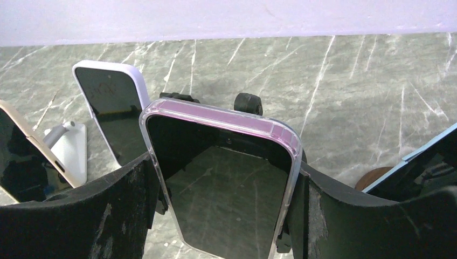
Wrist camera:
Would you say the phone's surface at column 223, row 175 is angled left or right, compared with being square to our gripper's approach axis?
left
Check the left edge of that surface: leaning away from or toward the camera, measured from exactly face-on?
away
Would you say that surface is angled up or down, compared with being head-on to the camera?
down
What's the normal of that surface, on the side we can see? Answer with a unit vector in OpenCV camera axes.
x=-0.28, y=0.62, z=-0.73
